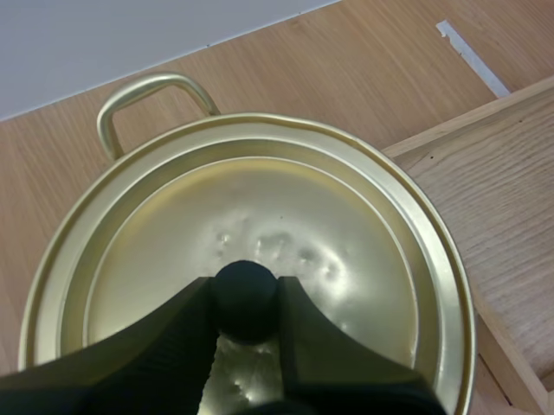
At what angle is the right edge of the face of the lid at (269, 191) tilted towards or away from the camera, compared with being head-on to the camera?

2 degrees towards

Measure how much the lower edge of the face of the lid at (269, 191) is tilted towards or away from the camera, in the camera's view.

23 degrees towards

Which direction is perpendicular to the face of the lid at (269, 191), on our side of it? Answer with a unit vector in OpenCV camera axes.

[-0.01, -0.34, -0.94]

